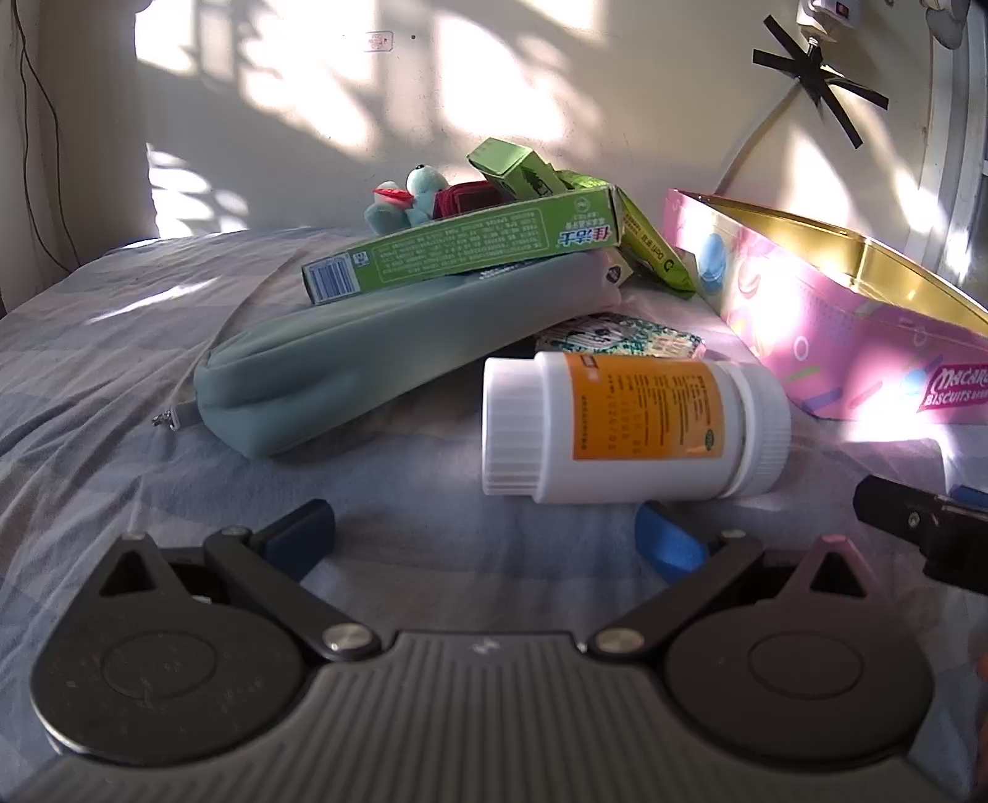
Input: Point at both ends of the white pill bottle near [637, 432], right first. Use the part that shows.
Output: [790, 431] and [482, 431]
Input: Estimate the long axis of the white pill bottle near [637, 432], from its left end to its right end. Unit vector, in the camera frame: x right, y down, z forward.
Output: x=1.00, y=0.02, z=0.03
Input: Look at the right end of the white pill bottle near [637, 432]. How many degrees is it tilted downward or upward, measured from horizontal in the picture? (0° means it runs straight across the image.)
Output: 0 degrees
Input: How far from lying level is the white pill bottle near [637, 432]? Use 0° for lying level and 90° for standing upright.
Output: 0 degrees
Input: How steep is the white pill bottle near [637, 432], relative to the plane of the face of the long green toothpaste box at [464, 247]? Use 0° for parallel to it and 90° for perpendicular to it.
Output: 19 degrees
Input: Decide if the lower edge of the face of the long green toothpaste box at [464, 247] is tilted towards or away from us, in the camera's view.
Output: away
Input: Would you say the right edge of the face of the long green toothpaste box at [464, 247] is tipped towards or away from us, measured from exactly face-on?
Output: towards
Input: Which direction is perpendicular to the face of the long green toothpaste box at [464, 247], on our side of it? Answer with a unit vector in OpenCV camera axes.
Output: x=-0.31, y=0.50, z=-0.81
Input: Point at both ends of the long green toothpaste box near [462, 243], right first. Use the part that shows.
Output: [623, 212] and [305, 288]
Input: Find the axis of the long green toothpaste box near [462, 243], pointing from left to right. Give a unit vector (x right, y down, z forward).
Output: x=0.92, y=-0.07, z=-0.39
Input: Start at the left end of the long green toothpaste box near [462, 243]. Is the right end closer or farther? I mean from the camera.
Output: closer
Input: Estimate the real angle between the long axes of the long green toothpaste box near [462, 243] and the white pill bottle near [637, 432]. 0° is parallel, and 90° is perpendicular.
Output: 25 degrees
